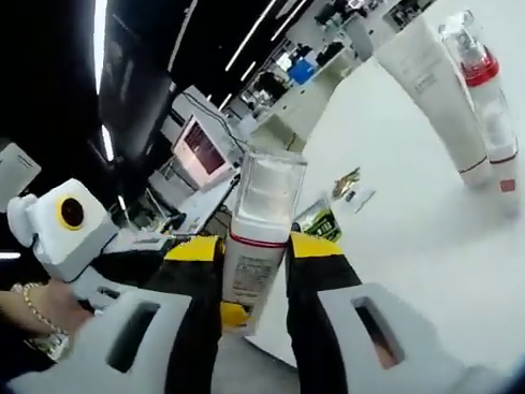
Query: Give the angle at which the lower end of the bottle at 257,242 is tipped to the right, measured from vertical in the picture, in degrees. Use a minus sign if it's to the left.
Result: -10
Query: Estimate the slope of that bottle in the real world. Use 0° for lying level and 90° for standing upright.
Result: 35°
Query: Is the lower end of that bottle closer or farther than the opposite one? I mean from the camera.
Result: farther
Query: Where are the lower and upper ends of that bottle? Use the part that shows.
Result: 240,333 and 272,149
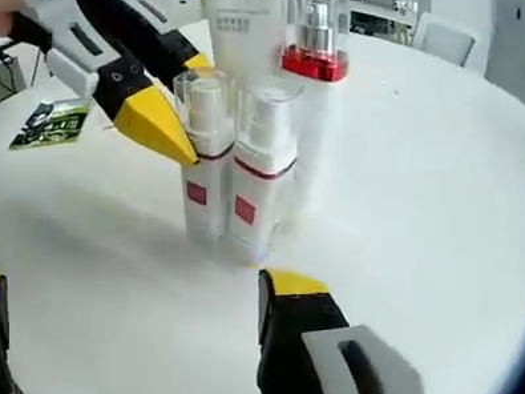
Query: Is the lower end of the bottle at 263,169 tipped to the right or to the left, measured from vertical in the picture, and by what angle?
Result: 7° to the left
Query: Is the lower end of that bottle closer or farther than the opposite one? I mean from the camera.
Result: farther
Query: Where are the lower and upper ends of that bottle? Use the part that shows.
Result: 247,260 and 270,77
